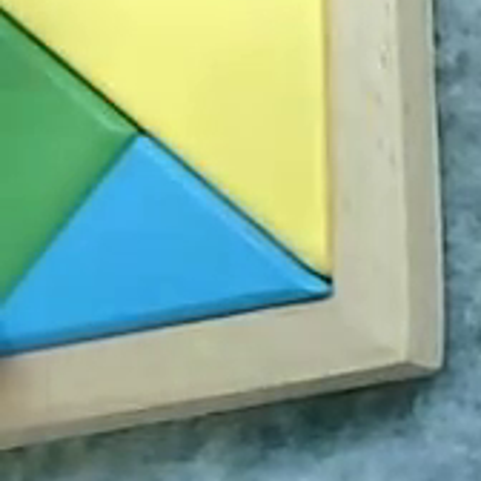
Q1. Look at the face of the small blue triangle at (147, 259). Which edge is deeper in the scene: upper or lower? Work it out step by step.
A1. Normal (right, down, forward): x=-0.59, y=-0.20, z=-0.79
Result: upper

